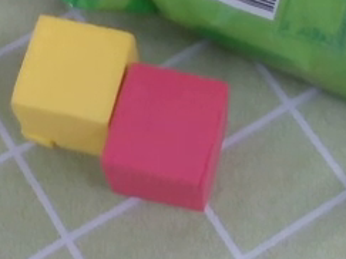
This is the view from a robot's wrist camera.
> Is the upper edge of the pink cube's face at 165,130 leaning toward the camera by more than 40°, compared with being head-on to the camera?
nope
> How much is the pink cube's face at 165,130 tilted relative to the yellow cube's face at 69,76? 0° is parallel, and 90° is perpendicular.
2°
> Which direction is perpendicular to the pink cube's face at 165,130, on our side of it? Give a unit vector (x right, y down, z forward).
[-0.07, -0.35, -0.93]
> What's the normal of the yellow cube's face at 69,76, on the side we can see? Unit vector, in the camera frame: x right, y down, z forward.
[-0.05, -0.37, -0.93]
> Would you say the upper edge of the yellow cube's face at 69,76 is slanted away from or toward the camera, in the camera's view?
away from the camera
